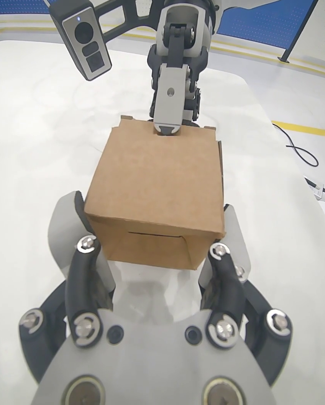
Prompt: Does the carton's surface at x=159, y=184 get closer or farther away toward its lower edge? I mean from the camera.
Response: closer

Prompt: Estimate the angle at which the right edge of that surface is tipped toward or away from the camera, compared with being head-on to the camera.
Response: 4 degrees away from the camera

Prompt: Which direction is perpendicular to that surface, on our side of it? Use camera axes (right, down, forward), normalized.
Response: [0.07, -0.58, -0.81]

